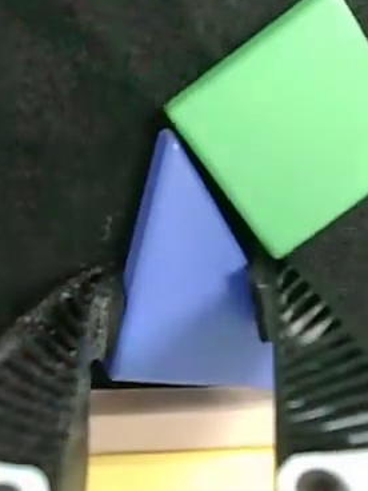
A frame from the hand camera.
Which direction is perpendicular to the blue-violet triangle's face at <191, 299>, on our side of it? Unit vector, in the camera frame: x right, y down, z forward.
x=0.28, y=0.36, z=-0.89
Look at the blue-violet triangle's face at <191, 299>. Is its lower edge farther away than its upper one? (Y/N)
Y
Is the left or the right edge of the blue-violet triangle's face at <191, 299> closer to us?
left
